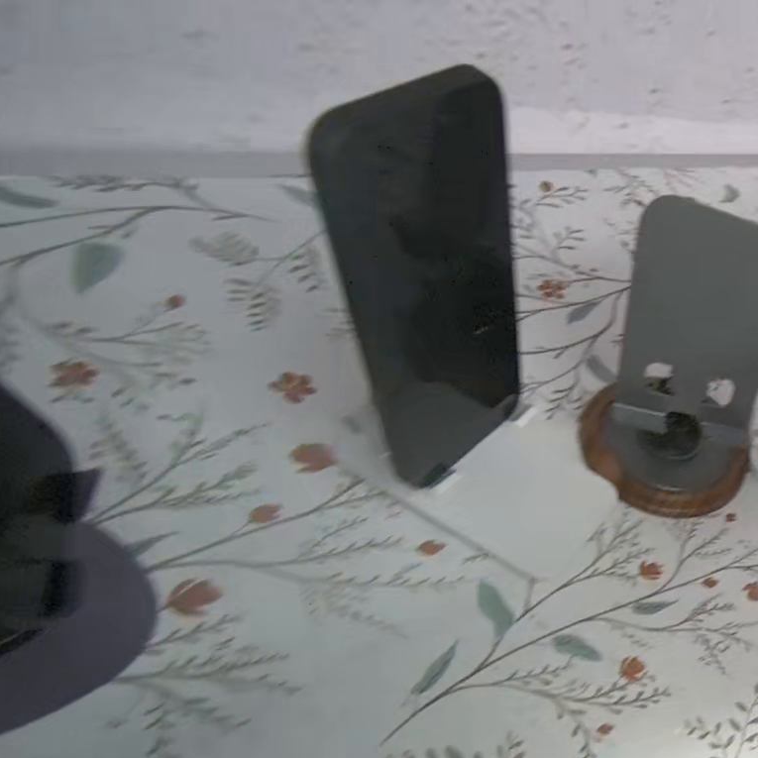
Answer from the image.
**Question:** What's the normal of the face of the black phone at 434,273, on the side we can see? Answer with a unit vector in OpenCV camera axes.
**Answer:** (0.71, 0.43, -0.56)

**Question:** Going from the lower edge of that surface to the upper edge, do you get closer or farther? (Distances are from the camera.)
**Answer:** closer

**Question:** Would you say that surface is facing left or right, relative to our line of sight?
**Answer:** right

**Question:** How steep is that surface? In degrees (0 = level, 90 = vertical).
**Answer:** 87 degrees

